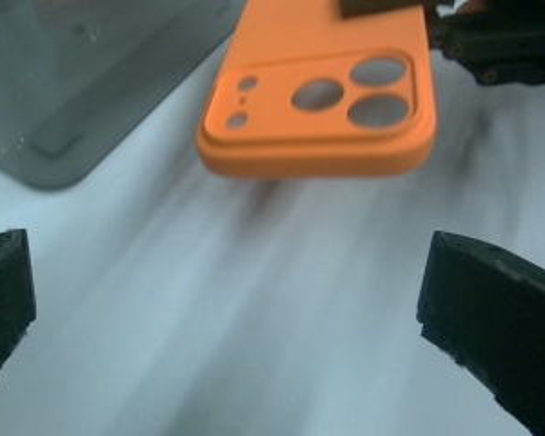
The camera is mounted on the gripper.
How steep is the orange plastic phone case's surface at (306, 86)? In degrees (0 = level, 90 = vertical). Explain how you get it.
Normal (right, down, forward): [-0.08, -0.58, -0.81]
Up: [0.25, -0.53, -0.81]
Result: 19°.
